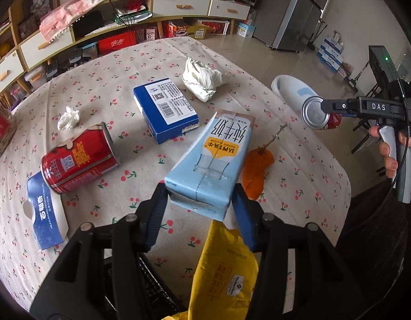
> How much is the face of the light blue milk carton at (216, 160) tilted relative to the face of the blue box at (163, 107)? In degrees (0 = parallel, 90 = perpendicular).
19 deg
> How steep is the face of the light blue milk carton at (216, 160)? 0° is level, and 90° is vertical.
18 deg
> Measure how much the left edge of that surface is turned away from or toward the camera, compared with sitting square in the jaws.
2 deg away from the camera
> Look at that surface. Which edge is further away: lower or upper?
the upper edge
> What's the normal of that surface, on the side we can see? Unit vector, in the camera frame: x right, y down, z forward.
x=0.01, y=-0.65, z=-0.76
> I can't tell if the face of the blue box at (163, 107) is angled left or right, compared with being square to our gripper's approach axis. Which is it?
right
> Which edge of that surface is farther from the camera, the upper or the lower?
the upper edge
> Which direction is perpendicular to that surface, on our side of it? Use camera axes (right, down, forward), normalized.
x=0.19, y=-0.41, z=-0.89
